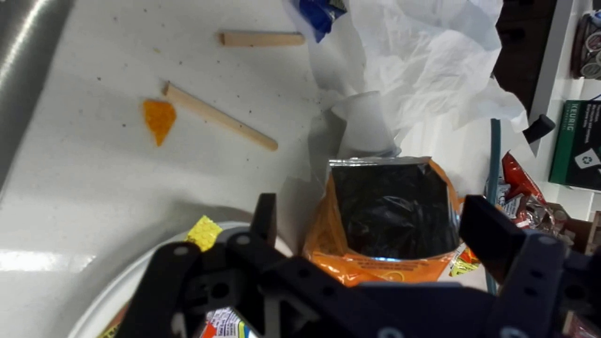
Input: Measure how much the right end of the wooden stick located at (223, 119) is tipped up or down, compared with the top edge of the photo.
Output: 27 degrees down
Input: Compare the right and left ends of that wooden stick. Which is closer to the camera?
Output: Left
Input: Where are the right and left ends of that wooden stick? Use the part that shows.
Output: (277, 147) and (164, 88)
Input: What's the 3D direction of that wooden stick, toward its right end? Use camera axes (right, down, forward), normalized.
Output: (0.63, 0.31, 0.72)
